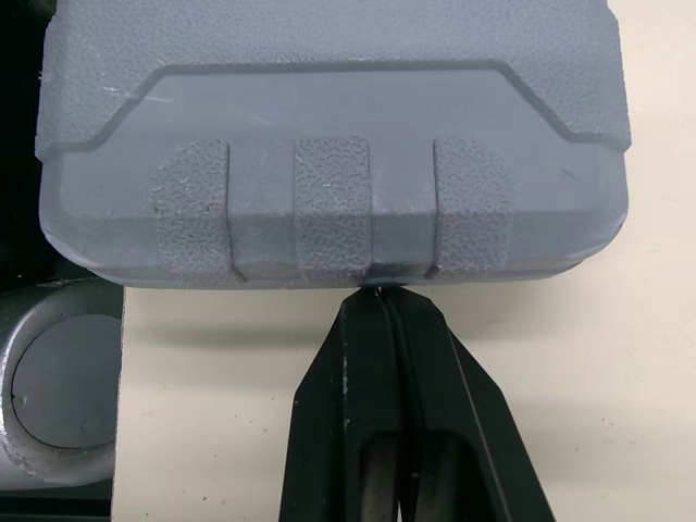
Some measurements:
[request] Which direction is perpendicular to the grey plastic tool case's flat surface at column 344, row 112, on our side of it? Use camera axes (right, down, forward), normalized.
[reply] x=0.00, y=-0.10, z=-1.00
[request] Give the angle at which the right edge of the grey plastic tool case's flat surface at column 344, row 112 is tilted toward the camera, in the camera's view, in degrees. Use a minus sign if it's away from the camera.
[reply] 0
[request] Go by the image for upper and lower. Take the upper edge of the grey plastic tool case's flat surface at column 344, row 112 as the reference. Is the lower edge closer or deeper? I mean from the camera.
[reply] closer
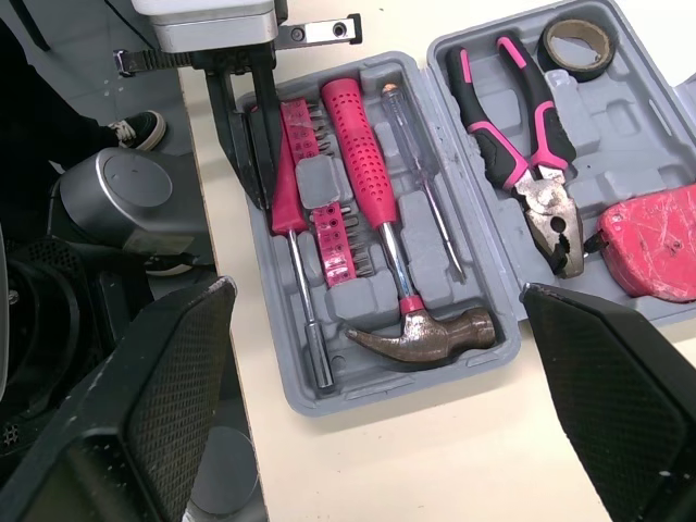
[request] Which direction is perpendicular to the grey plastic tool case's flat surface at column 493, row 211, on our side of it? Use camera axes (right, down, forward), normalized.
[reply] x=-0.11, y=-0.31, z=-0.94
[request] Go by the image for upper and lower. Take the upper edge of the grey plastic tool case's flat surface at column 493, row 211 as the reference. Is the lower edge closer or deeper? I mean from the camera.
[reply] closer
